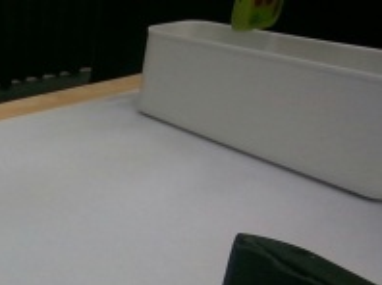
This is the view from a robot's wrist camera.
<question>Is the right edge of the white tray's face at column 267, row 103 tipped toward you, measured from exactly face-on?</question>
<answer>Yes.</answer>
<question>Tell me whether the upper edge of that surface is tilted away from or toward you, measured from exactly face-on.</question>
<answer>Toward.</answer>
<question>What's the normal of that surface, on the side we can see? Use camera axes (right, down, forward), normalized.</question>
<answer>[-0.54, 0.23, -0.81]</answer>
